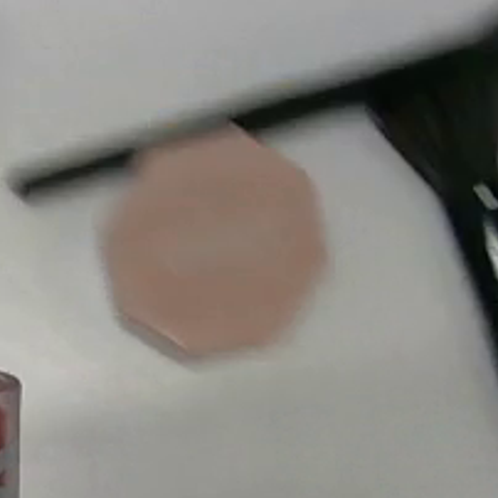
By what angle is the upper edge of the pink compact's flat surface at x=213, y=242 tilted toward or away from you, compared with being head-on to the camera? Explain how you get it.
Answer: Normal (right, down, forward): x=0.21, y=-0.05, z=-0.98
Result: Away by 3°.
